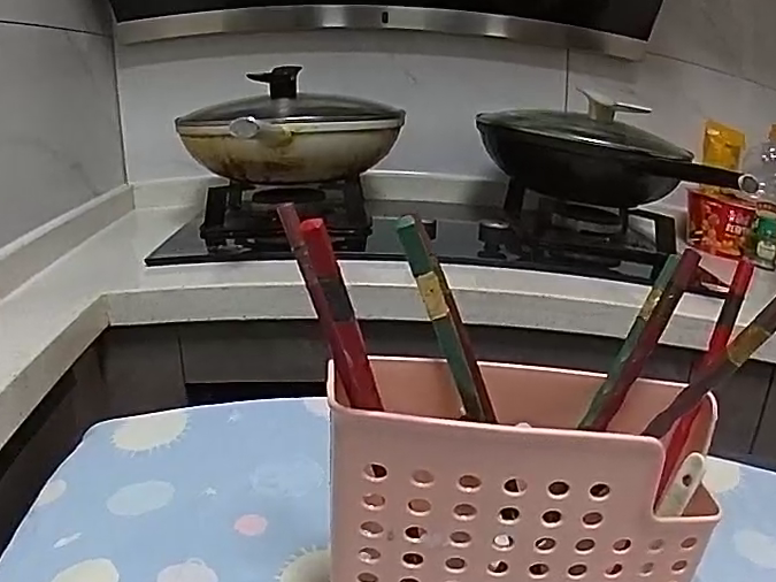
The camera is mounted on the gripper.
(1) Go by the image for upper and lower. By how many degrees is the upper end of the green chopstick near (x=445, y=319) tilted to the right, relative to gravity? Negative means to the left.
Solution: -21
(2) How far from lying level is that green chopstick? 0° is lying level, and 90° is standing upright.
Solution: 61 degrees
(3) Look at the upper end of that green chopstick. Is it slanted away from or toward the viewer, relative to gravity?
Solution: Toward the viewer
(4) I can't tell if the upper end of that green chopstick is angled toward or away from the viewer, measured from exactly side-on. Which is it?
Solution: Toward the viewer
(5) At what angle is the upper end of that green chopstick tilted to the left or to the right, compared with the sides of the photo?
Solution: To the left by 21 degrees
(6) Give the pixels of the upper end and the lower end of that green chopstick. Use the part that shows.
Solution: (x=403, y=216) and (x=483, y=425)
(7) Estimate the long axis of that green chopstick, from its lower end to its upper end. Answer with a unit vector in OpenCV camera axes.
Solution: [-0.33, -0.77, -0.55]
